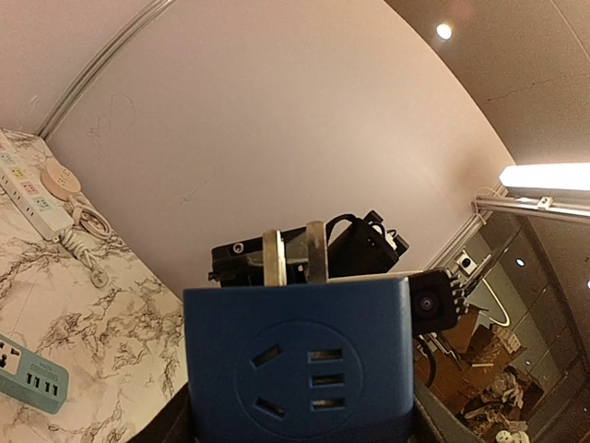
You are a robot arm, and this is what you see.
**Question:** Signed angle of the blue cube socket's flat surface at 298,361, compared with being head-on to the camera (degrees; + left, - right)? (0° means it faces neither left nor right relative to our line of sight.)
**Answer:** 1

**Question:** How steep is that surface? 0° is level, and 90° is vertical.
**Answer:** 81 degrees.

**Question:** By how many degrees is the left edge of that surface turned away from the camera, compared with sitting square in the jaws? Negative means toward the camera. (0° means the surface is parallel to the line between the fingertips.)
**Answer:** 0

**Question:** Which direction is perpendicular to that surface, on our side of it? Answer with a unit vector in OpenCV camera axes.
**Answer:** [-0.03, -0.22, -0.97]

